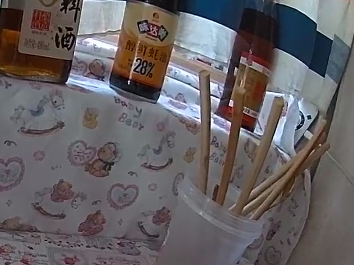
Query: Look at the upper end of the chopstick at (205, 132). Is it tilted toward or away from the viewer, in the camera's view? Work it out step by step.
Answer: Ends: upper (203, 70); lower (202, 194)
Axis, lower to upper (right, down, forward): (-0.02, -0.77, -0.64)
Result: toward the viewer
